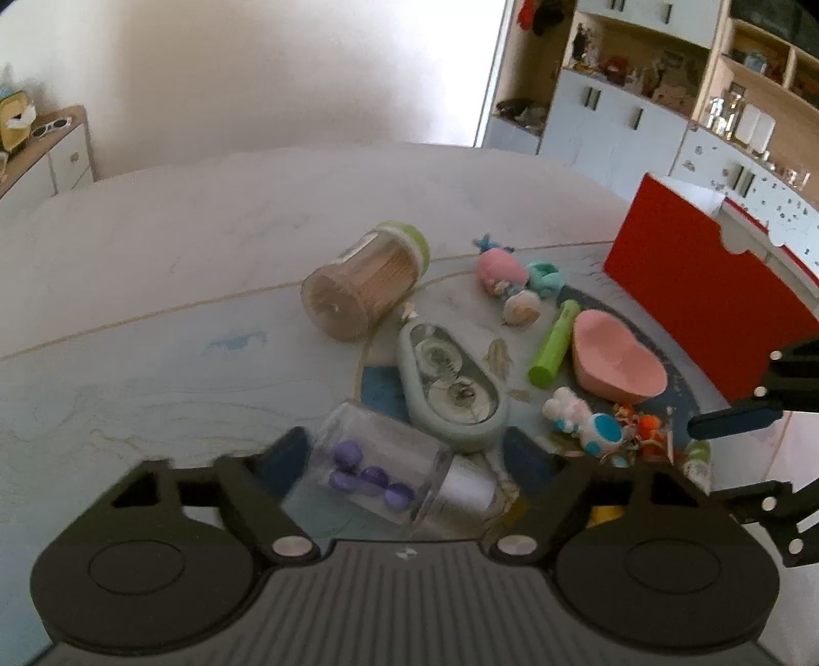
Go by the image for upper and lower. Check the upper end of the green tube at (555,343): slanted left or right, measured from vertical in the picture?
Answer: right
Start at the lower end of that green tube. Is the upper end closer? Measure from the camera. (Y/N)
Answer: N
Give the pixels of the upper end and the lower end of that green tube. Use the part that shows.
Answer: (574,299) and (536,387)
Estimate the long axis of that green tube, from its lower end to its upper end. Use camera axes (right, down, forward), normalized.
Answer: x=0.53, y=-0.57, z=0.64
